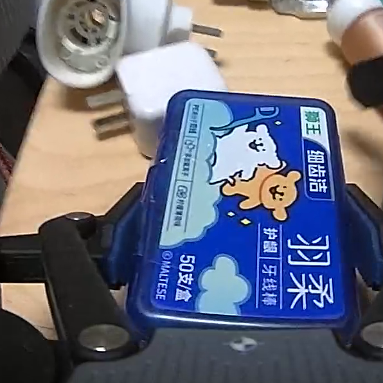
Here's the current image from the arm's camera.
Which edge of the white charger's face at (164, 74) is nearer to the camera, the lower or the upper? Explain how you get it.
Normal (right, down, forward): (-0.06, -0.52, -0.85)
Result: The lower edge.
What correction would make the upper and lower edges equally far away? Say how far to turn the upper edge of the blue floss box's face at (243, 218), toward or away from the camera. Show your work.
Normal (right, down, forward): (-0.02, -0.61, -0.79)
Result: Turn it 35 degrees toward the camera.
